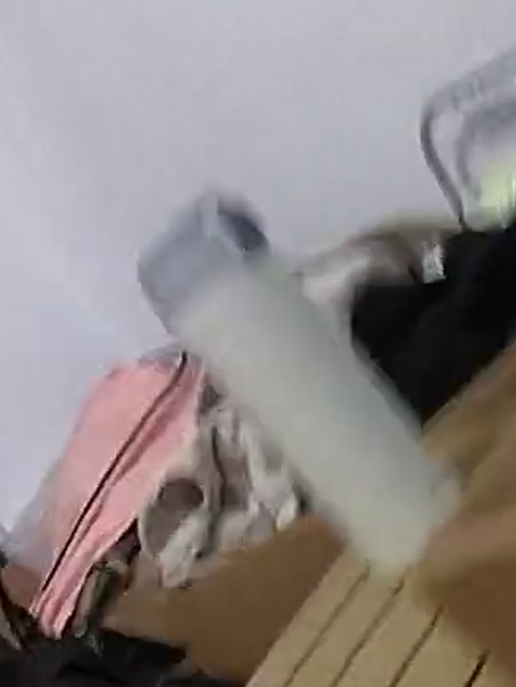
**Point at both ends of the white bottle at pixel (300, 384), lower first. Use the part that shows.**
(431, 549) and (174, 221)

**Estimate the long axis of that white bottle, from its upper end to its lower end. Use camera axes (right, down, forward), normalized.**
[0.63, 0.78, 0.05]

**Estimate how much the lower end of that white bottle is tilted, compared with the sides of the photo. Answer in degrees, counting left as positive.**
-38

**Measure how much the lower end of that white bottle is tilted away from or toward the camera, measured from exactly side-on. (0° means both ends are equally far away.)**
7° away from the camera

